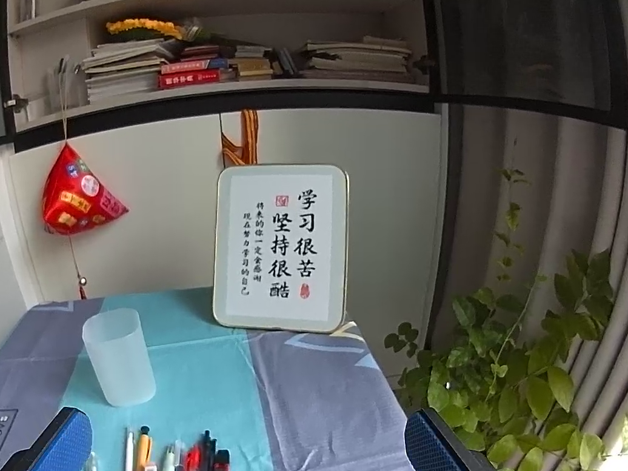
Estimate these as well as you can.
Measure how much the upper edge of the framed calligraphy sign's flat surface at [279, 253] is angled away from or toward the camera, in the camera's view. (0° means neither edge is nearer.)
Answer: 4 degrees away from the camera.
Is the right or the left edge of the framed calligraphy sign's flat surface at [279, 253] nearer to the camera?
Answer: The right edge.
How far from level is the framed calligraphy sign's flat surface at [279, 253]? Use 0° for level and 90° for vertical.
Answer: 65 degrees.
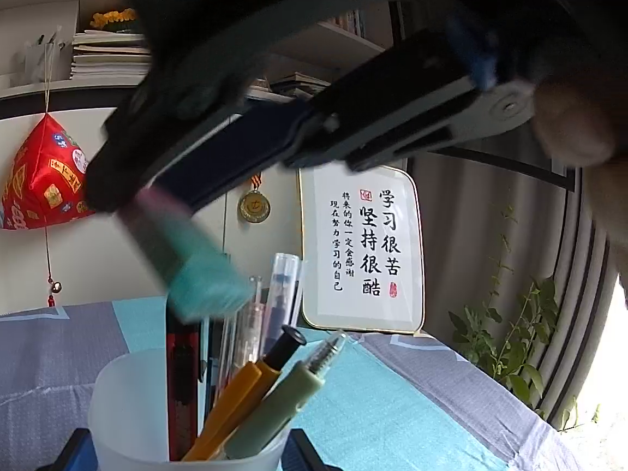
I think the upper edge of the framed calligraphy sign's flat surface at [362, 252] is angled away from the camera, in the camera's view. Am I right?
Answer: Yes.
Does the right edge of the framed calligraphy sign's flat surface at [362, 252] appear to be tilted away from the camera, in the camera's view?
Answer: Yes.
